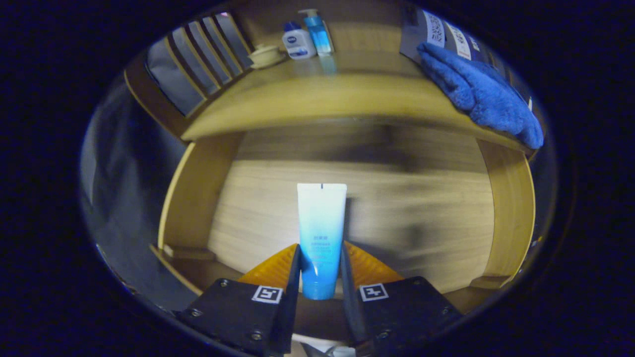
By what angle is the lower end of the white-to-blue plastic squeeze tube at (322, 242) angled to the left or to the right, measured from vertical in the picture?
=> Left by 4°.
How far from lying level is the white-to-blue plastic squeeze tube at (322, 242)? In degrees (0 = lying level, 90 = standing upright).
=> 17°.
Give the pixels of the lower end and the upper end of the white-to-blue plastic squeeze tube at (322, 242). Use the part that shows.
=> (318, 299) and (325, 183)
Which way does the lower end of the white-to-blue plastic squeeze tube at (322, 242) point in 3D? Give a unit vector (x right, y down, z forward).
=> [-0.05, 1.00, -0.08]
